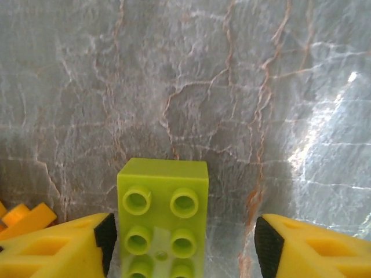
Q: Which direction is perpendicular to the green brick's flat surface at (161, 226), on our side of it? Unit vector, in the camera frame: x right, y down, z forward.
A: (-0.05, 0.26, -0.97)
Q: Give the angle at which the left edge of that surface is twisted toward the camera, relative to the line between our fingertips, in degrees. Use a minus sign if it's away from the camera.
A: -2
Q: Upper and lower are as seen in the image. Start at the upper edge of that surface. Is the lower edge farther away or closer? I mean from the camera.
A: farther away
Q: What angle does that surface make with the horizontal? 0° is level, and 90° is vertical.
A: 2°
